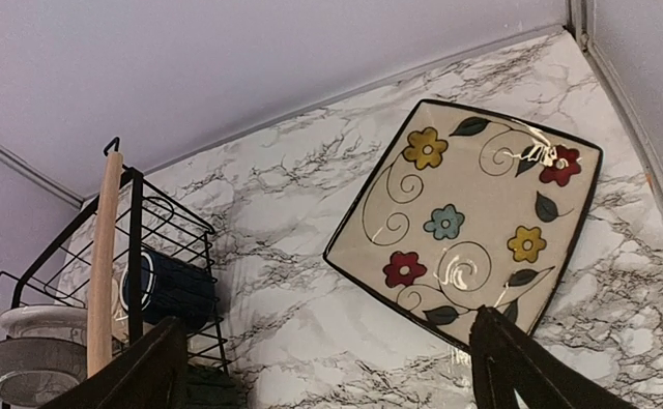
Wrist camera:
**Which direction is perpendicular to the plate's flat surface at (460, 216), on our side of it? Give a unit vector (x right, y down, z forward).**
x=-0.47, y=-0.40, z=-0.79

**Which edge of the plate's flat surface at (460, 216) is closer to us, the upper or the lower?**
lower

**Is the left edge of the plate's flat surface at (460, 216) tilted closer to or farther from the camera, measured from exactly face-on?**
farther

